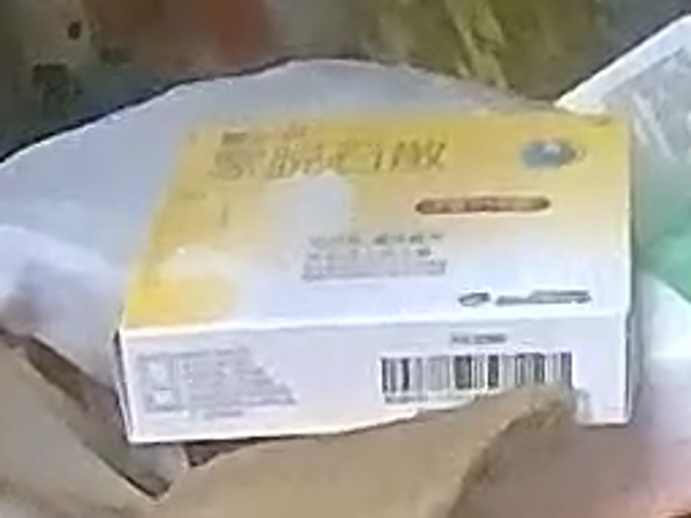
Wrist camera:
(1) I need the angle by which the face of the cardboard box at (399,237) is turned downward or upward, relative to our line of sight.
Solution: 61 degrees upward
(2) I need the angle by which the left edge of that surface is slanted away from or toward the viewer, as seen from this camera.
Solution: 6 degrees away from the viewer
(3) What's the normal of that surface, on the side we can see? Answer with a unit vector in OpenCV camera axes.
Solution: (-0.07, -0.87, -0.49)
